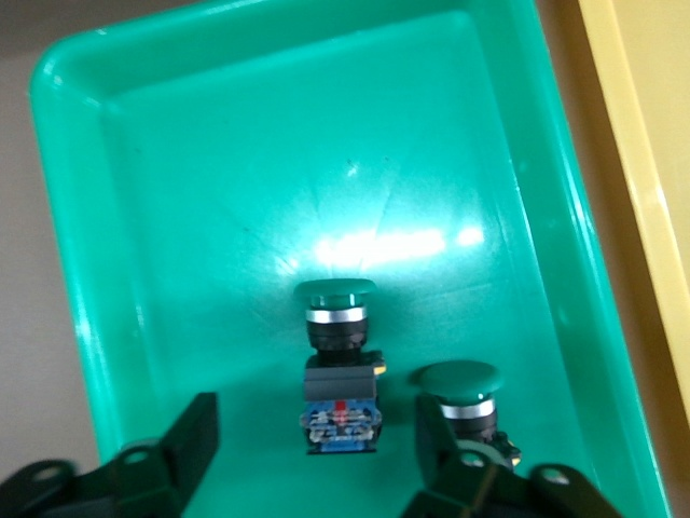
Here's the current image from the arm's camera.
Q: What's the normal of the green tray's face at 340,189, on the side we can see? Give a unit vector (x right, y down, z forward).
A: (-0.05, -0.05, -1.00)
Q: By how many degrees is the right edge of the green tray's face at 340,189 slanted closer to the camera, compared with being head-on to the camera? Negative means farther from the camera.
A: 3
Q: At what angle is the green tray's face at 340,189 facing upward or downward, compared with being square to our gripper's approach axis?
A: up by 9°
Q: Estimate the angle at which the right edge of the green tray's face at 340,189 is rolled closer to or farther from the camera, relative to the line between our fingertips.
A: closer by 3°
